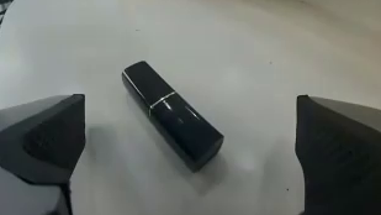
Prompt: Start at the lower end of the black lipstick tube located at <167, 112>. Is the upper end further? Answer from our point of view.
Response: Yes

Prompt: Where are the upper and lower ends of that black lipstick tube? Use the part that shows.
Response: <130, 64> and <210, 159>

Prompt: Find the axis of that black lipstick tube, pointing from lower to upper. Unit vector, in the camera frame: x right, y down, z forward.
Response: x=-0.65, y=-0.66, z=0.37

